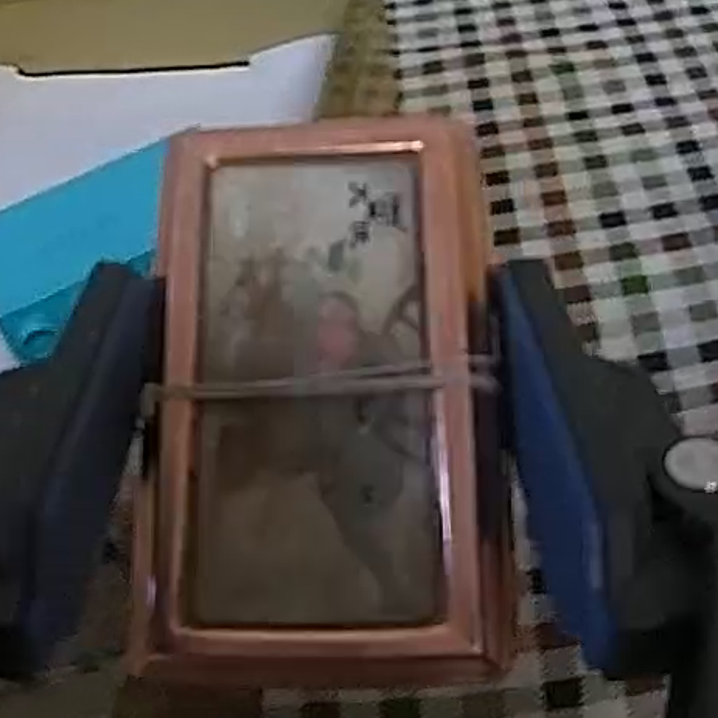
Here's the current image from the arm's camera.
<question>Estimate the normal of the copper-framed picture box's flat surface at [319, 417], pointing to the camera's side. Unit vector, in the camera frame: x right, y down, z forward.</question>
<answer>(-0.06, -0.21, -0.98)</answer>
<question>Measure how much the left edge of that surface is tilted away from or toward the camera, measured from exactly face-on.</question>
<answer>6° away</answer>
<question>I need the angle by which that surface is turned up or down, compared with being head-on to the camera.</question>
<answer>9° up</answer>
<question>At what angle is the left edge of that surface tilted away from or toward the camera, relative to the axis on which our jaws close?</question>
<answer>6° away</answer>
